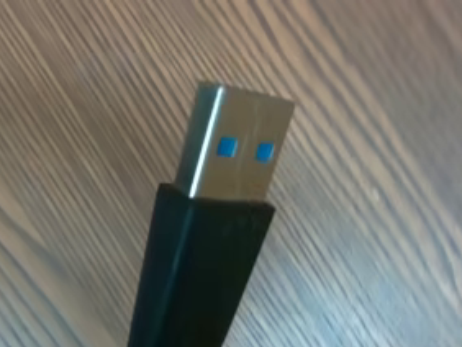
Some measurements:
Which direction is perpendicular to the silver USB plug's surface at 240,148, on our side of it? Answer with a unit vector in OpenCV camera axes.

[0.58, 0.22, -0.79]

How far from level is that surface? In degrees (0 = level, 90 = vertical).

37 degrees

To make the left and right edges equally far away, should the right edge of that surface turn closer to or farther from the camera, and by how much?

turn it closer to the camera by 37 degrees

